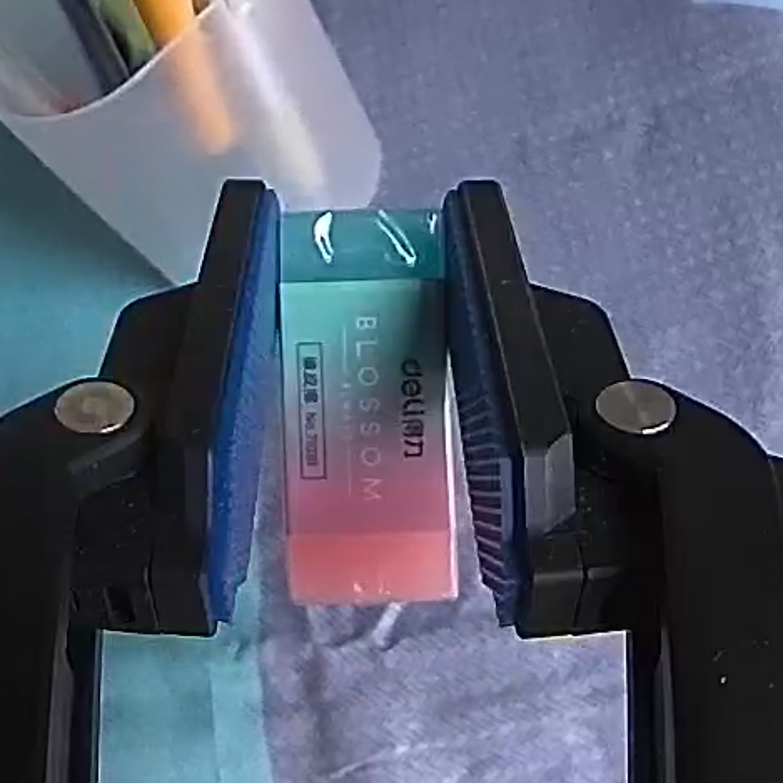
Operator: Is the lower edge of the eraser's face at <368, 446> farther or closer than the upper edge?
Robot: farther
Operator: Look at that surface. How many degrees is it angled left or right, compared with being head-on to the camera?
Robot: 0 degrees
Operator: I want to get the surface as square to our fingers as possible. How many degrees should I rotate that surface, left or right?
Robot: turn it 1 degree right
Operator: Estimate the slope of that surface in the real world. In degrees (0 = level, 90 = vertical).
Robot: 32 degrees
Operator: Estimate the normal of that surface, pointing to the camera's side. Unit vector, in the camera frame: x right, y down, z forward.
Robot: (0.03, 0.19, -0.98)
